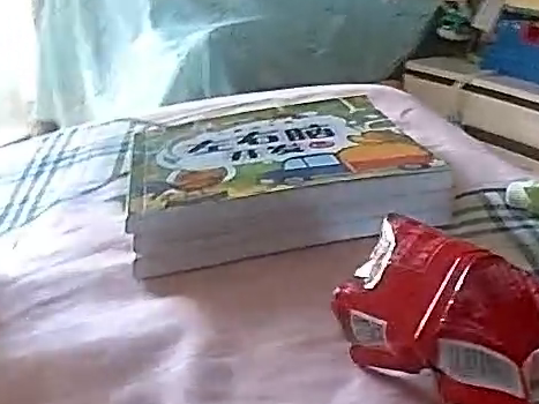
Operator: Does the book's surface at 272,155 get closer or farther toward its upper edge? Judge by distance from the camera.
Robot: farther
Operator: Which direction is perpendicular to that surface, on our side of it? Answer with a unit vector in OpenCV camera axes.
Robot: x=-0.07, y=-0.93, z=-0.36
